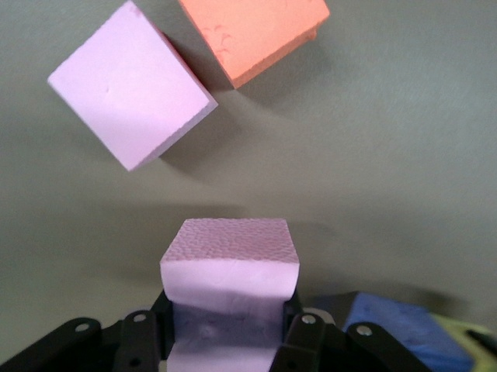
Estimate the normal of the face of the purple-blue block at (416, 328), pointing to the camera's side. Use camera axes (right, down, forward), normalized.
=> x=0.27, y=-0.94, z=-0.23
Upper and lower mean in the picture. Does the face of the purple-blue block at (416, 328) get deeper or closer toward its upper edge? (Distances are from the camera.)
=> deeper
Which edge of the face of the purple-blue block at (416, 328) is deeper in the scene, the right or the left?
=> right
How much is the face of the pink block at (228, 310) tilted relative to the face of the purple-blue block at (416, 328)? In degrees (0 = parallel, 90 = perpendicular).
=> 88°
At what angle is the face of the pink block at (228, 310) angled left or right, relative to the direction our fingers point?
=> 0°
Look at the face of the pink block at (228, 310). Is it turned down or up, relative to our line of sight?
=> down
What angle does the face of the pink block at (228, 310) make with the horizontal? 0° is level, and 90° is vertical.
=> 2°
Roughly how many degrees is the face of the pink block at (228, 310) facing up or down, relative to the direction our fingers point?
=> down by 7°
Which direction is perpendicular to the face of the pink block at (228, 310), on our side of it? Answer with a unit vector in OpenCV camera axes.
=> x=-0.01, y=0.19, z=-0.98
